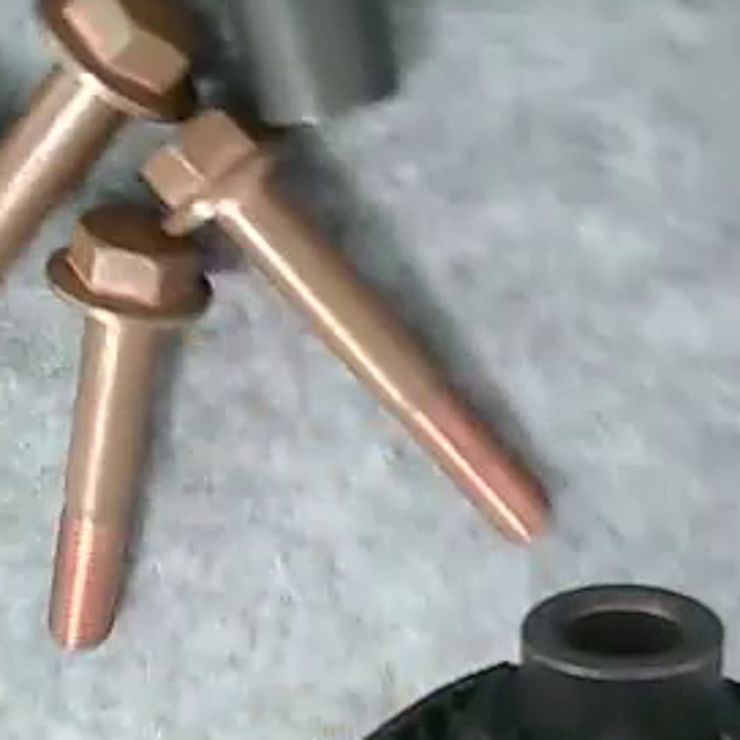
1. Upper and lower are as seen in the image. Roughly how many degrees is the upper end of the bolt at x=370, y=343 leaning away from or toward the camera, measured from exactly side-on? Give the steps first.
Ends: upper x=178, y=130; lower x=540, y=531
Axis, lower to upper (right, down, forward): (-0.64, -0.72, -0.27)
Result: 16° toward
